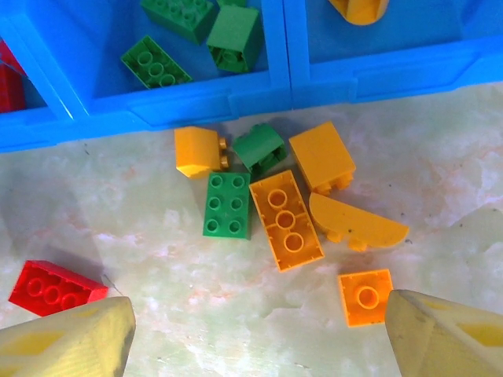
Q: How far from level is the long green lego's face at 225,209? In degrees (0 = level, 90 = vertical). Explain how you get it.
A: Normal (right, down, forward): x=-0.16, y=-0.24, z=-0.96
Up: x=-0.16, y=-0.22, z=-0.96
Result: 1 degree
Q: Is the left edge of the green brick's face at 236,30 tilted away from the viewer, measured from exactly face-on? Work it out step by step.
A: Normal (right, down, forward): x=-0.19, y=-0.22, z=-0.96
Result: yep
